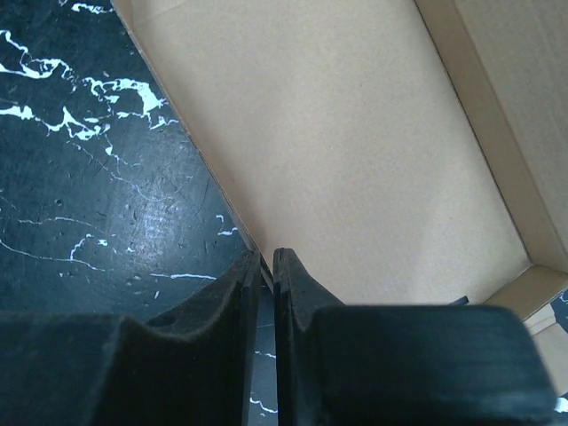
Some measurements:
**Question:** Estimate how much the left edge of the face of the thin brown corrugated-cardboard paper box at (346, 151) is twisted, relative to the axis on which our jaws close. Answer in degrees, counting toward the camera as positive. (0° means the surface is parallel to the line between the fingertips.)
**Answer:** 3

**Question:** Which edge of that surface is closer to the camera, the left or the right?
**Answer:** left

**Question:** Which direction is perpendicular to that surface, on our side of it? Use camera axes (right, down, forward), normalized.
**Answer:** [0.07, 0.07, -0.99]

